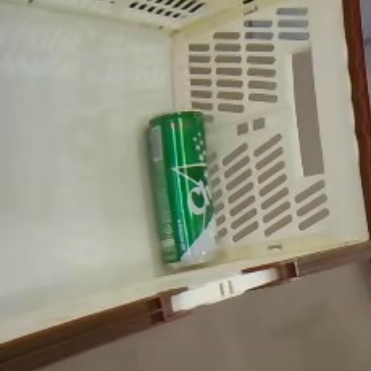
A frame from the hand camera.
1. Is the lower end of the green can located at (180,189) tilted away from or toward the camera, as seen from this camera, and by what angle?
Toward the camera by 6 degrees.
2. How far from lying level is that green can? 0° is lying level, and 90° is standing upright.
1 degree.
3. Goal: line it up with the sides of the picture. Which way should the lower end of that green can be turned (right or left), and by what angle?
Turn it left by 7 degrees.
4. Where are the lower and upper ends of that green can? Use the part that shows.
(192,265) and (172,112)
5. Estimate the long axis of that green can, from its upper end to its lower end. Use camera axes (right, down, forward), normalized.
x=0.15, y=0.98, z=-0.11
